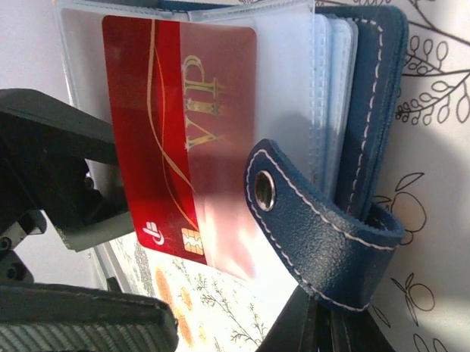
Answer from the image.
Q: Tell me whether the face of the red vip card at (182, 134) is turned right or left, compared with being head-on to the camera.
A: Left.
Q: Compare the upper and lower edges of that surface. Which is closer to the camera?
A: The upper edge.
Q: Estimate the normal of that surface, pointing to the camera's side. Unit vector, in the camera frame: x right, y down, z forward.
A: x=-0.58, y=0.36, z=-0.74
